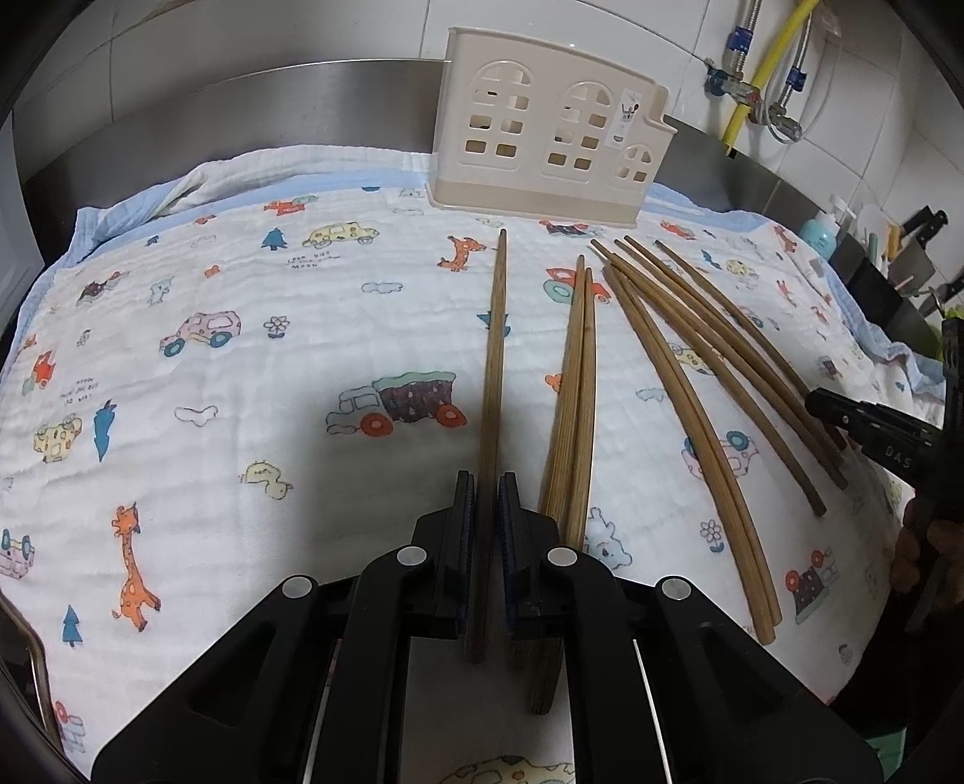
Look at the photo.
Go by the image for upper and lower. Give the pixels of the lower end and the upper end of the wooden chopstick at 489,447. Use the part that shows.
474,663 and 503,228
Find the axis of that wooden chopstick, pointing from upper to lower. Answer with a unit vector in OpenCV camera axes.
x=-0.07, y=0.79, z=-0.61
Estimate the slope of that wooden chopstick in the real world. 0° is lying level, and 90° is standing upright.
1 deg
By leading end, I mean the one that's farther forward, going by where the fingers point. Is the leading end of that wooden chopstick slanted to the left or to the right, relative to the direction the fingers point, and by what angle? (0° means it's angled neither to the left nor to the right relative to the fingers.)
5 deg to the right
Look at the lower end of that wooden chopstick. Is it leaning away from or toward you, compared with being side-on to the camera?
Toward me
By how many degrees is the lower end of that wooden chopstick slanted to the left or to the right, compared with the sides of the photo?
4 deg to the left
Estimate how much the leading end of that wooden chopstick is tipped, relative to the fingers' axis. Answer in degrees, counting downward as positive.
-37
